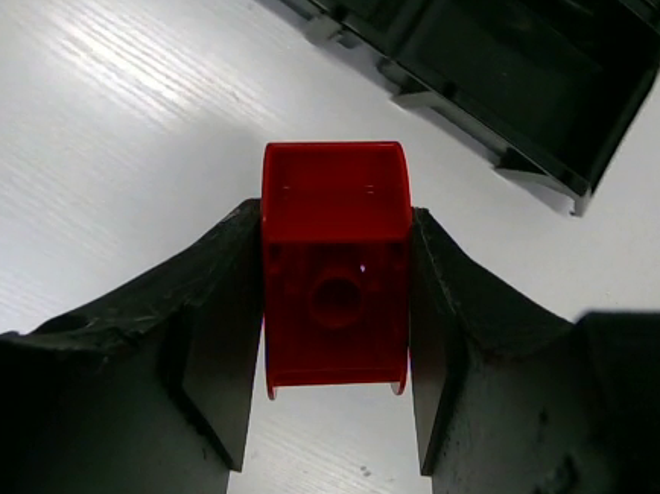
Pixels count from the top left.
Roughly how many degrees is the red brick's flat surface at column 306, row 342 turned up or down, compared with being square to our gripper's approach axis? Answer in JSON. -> {"direction": "up", "degrees": 43}
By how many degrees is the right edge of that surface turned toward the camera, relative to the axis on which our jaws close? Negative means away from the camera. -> -5
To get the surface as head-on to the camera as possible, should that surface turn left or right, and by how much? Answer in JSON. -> {"turn": "none", "degrees": 0}
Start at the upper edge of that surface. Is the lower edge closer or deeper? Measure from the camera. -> Deeper.
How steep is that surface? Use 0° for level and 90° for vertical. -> 12°.
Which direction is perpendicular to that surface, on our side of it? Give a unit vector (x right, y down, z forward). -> x=0.03, y=0.29, z=-0.96
